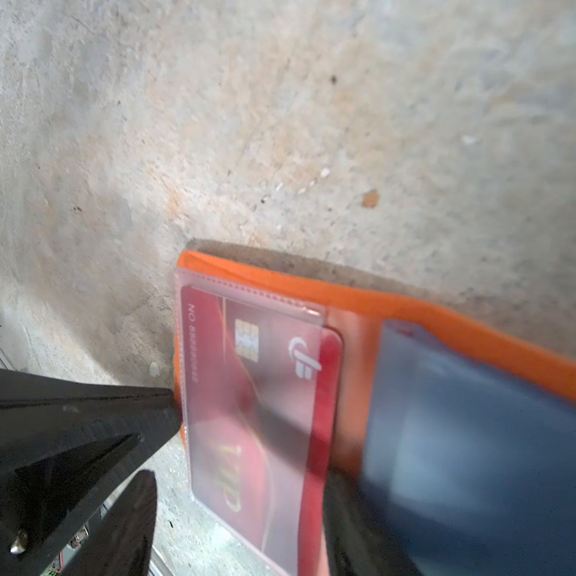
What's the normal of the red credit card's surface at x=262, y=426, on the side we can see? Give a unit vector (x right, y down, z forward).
(-0.52, 0.23, -0.82)
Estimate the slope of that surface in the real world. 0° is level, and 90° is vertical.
3 degrees
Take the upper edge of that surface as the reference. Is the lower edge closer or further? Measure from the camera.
further
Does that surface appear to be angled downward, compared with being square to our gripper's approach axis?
nope
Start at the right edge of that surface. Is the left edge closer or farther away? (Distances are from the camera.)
farther away
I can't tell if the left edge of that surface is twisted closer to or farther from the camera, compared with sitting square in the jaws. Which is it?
farther
